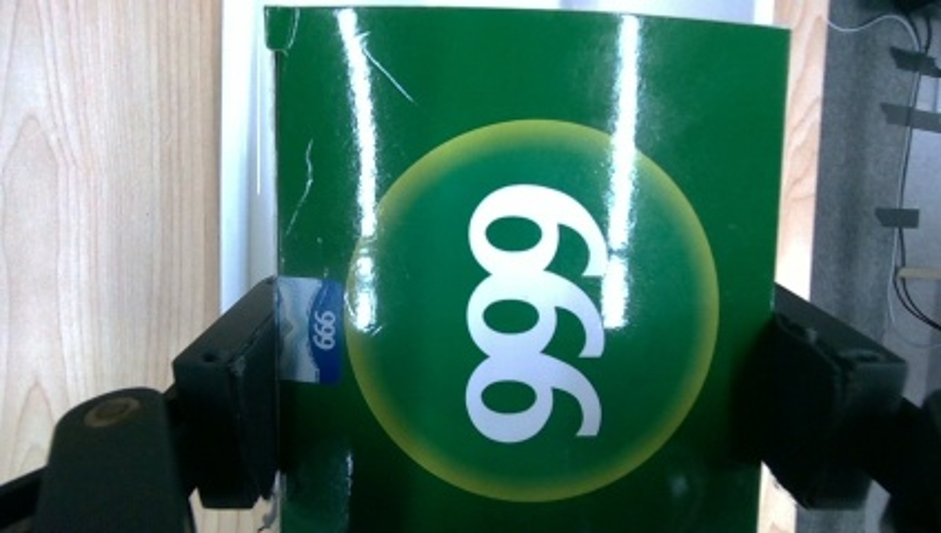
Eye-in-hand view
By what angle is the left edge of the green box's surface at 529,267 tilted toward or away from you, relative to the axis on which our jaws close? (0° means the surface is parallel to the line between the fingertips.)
toward me by 1°

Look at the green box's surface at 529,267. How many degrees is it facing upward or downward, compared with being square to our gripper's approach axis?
upward by 12°

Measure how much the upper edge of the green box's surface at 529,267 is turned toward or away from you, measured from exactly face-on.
toward me by 6°

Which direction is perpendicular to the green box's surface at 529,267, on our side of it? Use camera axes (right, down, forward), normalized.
x=0.03, y=0.10, z=-0.99

